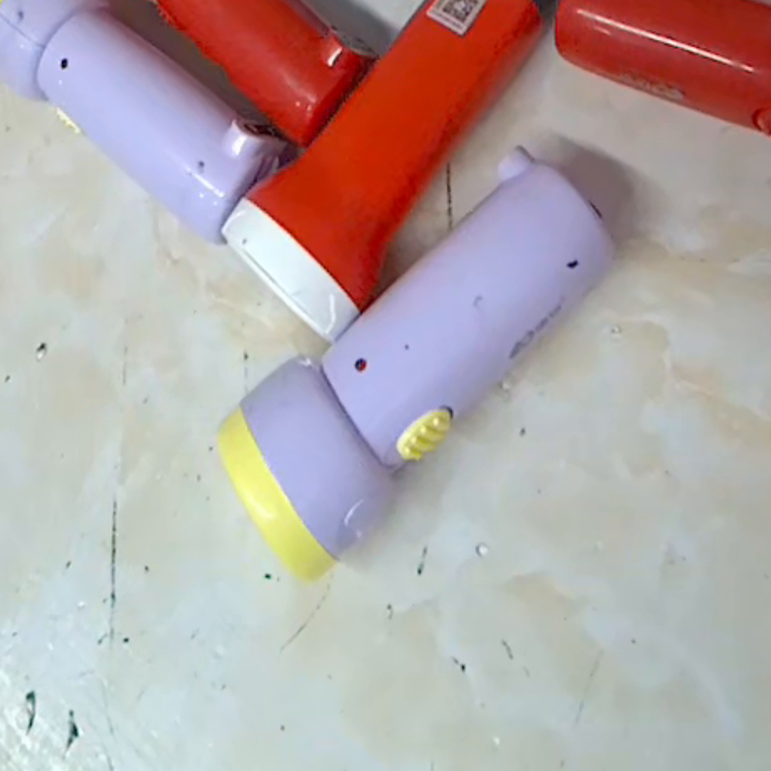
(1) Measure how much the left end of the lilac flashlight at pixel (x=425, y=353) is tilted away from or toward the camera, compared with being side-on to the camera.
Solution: 2 degrees toward
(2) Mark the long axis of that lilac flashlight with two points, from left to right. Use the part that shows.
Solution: (x=251, y=519) and (x=585, y=199)
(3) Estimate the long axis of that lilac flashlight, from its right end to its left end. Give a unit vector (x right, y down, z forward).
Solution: [-0.78, 0.63, 0.00]
